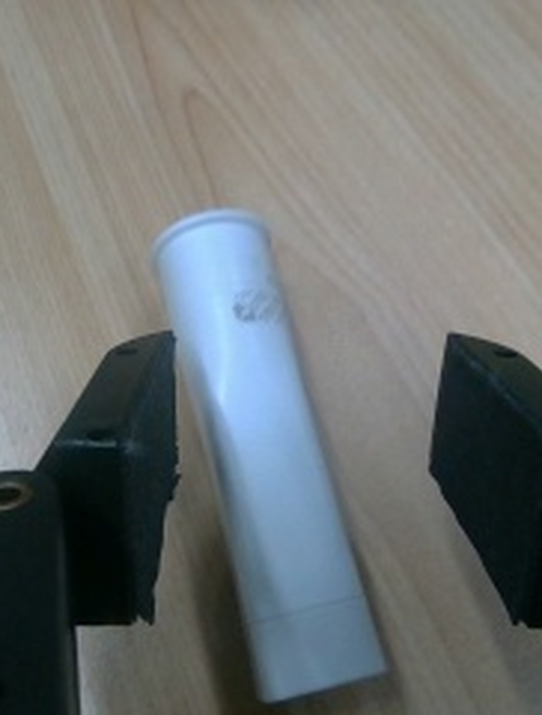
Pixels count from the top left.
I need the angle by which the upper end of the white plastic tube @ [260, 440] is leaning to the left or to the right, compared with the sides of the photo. 15° left
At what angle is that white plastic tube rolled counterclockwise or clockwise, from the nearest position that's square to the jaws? 19° CCW
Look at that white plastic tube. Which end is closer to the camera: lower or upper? Lower
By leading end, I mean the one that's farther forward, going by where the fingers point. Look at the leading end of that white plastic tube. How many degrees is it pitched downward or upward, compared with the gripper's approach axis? 52° up
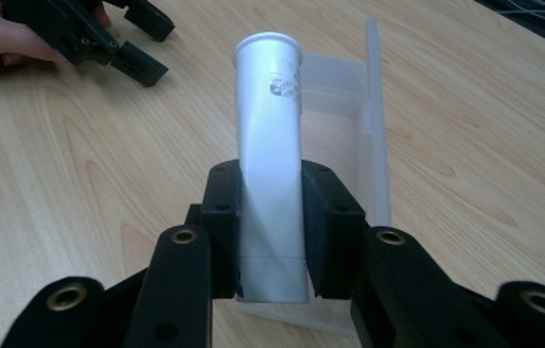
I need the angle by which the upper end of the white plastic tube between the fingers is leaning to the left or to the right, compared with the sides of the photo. 3° left
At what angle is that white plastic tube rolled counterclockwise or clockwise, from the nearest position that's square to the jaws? 1° CCW
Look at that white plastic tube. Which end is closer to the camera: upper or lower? Lower
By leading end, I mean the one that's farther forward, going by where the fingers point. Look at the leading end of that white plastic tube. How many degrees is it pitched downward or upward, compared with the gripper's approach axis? 53° up
